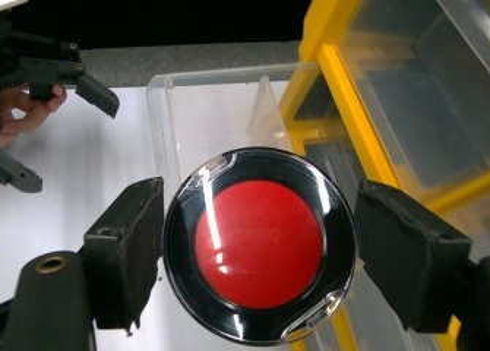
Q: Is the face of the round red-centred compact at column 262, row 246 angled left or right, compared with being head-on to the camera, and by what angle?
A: right by 4 degrees
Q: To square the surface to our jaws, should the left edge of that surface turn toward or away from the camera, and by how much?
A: turn it toward the camera by 3 degrees
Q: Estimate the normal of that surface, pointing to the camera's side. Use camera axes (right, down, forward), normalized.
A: (0.02, -0.28, -0.96)
